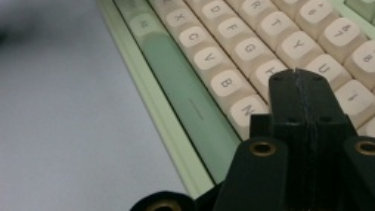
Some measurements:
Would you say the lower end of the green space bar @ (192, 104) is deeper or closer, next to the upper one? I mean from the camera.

closer

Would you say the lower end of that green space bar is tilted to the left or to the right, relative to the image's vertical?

to the right

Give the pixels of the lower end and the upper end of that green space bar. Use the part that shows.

(235, 171) and (149, 35)

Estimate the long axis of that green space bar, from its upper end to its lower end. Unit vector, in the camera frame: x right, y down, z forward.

(0.41, 0.68, -0.61)

